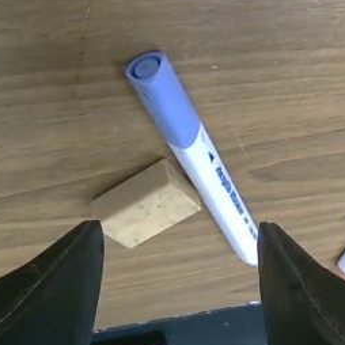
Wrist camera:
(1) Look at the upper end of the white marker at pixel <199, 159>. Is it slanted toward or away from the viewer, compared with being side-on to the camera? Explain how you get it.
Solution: Ends: upper <139, 56>; lower <259, 262>
Axis, lower to upper (right, down, forward): x=-0.37, y=-0.54, z=-0.75
Result: Toward
